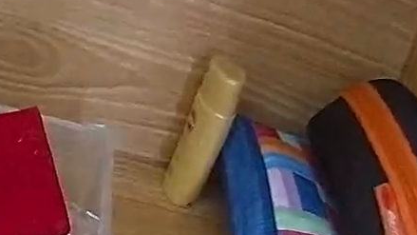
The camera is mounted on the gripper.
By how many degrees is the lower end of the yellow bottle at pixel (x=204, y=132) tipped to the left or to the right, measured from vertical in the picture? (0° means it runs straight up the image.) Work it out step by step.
Ends: lower (x=175, y=203); upper (x=230, y=60)
Result: To the left by 21°

